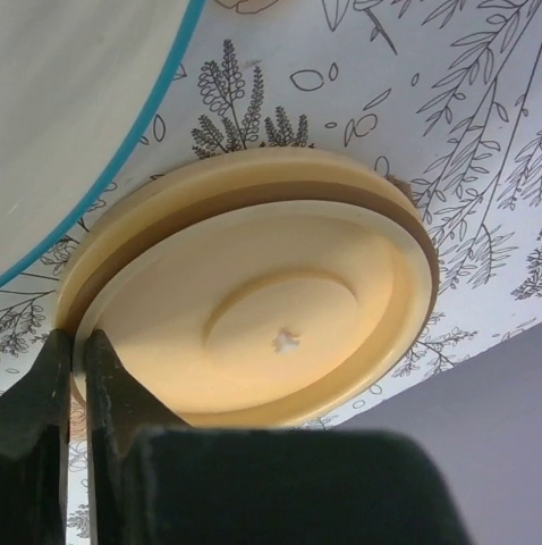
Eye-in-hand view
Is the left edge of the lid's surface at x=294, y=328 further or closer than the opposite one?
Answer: closer
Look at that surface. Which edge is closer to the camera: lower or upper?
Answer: upper
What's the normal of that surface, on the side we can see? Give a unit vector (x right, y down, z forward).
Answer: [0.37, 0.64, -0.67]
